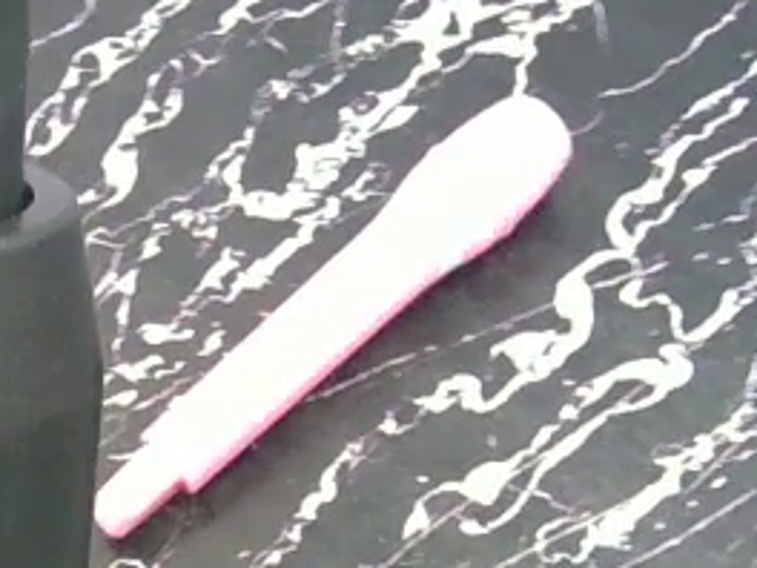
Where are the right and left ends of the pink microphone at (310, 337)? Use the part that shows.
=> (557, 115) and (99, 526)
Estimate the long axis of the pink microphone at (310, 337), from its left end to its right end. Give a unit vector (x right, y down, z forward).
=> x=0.70, y=-0.62, z=0.36
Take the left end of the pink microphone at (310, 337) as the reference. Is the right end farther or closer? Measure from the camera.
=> Farther.
